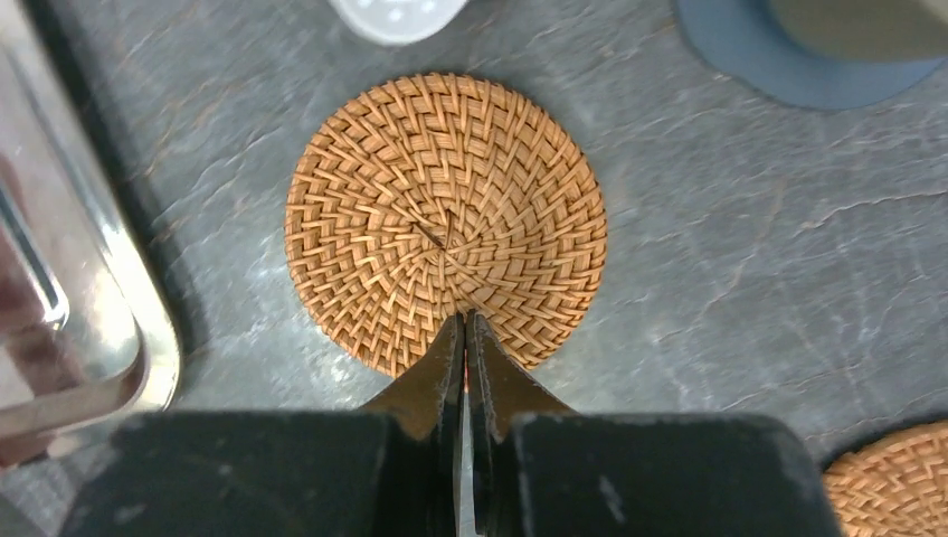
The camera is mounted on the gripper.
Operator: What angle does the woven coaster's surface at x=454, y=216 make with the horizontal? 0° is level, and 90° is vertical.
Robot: 3°
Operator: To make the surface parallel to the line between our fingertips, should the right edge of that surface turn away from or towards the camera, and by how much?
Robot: turn it away from the camera by 2°
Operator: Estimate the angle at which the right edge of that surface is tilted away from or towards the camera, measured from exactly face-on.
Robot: towards the camera by 4°
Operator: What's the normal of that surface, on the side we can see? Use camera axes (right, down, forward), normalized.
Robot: [-0.03, 0.19, -0.98]
